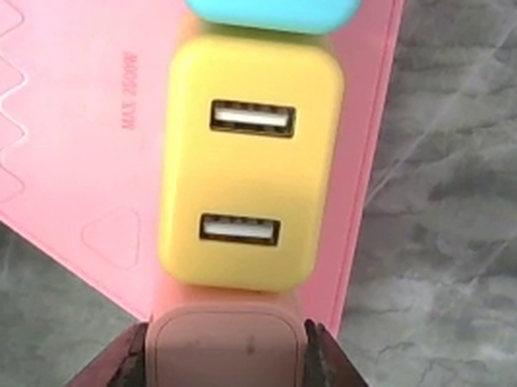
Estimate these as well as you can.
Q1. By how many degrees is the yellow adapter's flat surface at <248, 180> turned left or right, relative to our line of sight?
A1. 6 degrees left.

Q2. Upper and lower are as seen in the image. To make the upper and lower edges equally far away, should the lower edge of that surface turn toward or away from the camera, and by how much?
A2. Turn it 23 degrees toward the camera.

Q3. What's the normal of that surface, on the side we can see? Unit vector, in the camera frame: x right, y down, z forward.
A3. x=-0.08, y=0.41, z=-0.91

